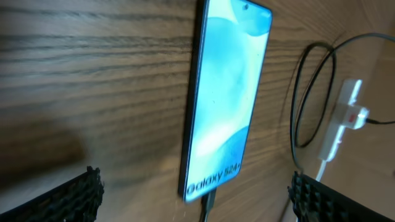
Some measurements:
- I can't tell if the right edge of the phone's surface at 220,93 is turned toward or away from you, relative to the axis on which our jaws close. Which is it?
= away from me
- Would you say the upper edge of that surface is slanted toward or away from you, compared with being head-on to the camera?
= toward me
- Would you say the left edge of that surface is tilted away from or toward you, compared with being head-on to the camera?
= toward me
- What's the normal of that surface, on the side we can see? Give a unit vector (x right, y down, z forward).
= (0.65, 0.30, -0.70)
